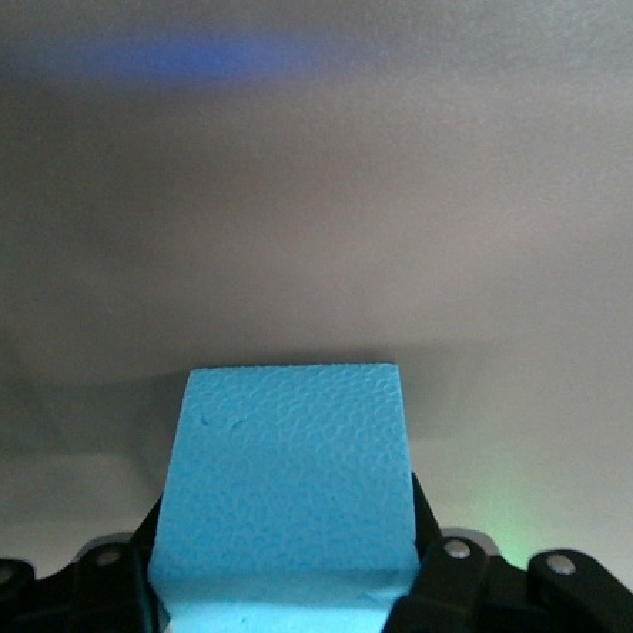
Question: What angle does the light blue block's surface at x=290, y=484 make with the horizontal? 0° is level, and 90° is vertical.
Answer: 86 degrees.

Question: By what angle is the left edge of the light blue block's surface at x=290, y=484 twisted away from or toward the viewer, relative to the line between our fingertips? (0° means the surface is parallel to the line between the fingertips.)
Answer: 0 degrees.

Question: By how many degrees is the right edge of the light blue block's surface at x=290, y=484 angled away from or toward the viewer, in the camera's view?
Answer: 4 degrees toward.

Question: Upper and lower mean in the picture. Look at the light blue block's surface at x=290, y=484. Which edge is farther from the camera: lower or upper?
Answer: Upper.

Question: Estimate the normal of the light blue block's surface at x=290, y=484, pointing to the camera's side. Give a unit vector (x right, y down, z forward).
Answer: x=-0.03, y=-0.71, z=-0.70

